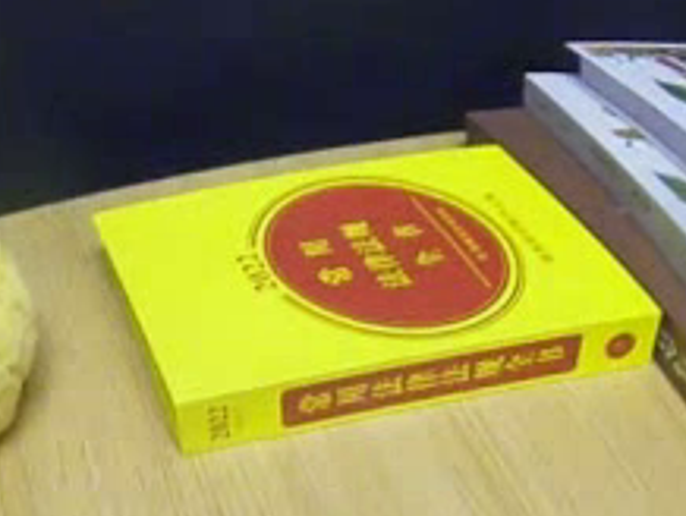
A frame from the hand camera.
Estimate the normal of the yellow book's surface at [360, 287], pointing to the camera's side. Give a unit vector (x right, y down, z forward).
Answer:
x=-0.02, y=-0.79, z=-0.61
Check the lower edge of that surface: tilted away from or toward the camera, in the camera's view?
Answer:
Toward the camera.
